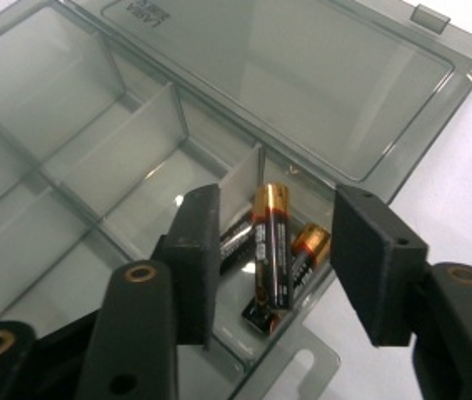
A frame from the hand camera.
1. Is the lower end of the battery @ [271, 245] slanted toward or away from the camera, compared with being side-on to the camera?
toward
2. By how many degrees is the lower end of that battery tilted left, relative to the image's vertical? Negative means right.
-1
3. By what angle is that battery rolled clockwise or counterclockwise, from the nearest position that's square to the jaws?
0 degrees
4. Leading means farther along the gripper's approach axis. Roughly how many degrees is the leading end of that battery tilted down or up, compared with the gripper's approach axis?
up by 47 degrees
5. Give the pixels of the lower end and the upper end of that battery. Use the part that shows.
[273, 309] and [270, 184]
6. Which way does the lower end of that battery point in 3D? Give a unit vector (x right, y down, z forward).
[-0.02, 0.91, -0.42]
